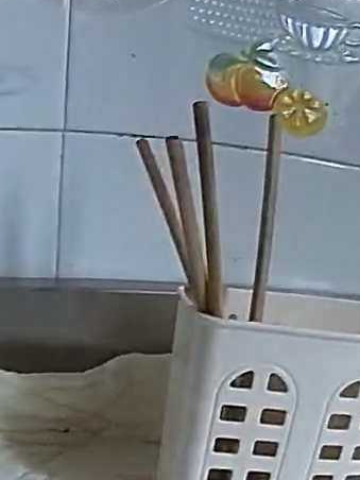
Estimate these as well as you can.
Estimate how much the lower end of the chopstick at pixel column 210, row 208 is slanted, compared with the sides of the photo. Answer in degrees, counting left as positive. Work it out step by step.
Ends: lower column 216, row 317; upper column 200, row 101
Result: -4

